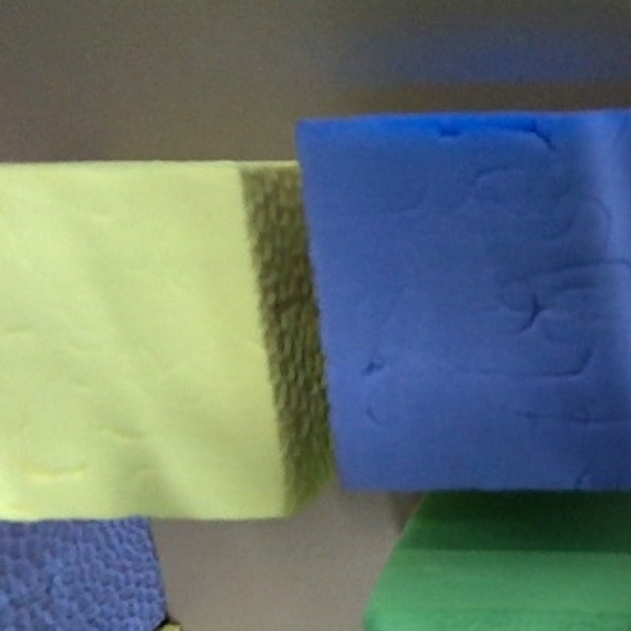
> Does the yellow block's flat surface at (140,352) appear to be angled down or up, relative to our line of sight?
down
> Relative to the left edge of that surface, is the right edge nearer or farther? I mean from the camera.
nearer
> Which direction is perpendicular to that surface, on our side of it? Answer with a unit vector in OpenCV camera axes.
(-0.39, 0.20, -0.90)
